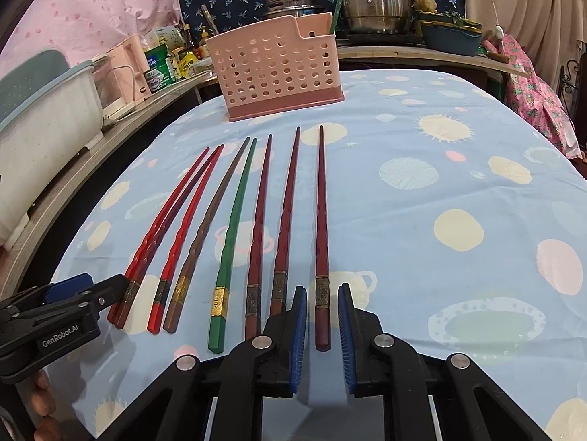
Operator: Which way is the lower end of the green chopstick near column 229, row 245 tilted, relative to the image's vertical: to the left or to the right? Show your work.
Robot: Ends: lower column 215, row 353; upper column 255, row 138
Result: Left.
